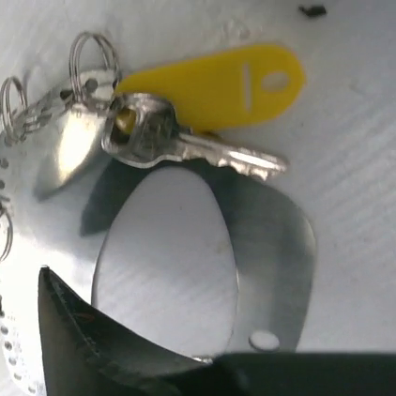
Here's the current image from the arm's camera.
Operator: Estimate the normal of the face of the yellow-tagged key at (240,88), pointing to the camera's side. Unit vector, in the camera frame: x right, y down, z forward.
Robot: (-0.11, 0.41, -0.91)
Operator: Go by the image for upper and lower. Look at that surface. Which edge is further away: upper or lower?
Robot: lower
